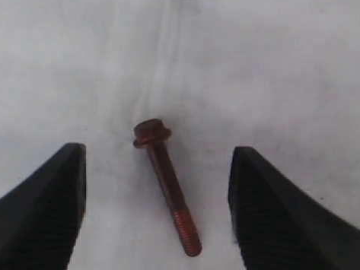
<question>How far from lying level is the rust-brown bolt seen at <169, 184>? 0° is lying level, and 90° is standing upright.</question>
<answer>8 deg.</answer>
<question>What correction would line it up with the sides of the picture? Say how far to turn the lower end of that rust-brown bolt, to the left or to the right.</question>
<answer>Turn it left by 20 deg.</answer>
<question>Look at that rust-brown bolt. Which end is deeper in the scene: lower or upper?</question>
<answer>Lower.</answer>
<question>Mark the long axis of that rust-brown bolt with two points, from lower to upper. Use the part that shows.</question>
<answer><195, 256> and <146, 121></answer>
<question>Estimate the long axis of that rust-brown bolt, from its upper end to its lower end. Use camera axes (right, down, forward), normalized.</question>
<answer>x=0.31, y=0.89, z=0.34</answer>
